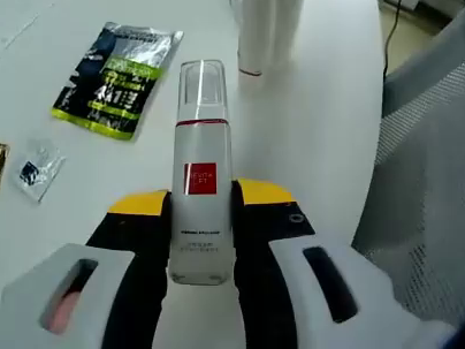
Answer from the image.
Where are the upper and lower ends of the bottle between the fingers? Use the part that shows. <203, 60> and <199, 285>
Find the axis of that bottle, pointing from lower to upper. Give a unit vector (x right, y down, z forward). (-0.04, -0.98, 0.19)
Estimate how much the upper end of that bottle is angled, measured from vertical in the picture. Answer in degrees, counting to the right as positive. 1
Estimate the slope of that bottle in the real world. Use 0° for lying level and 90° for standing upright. 5 degrees.
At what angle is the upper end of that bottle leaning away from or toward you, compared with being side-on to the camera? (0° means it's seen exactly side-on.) Away by 14 degrees.
